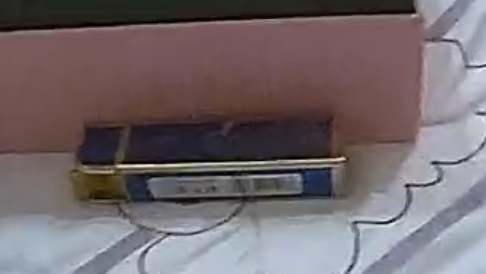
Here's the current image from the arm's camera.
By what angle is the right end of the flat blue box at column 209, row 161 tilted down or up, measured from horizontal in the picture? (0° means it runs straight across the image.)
Up by 2 degrees
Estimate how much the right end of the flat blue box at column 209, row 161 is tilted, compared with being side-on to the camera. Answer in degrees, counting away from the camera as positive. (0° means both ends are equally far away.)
-8
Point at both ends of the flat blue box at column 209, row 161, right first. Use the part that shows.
column 345, row 154 and column 72, row 166
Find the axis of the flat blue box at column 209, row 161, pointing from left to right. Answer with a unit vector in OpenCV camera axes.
[0.99, -0.05, -0.10]
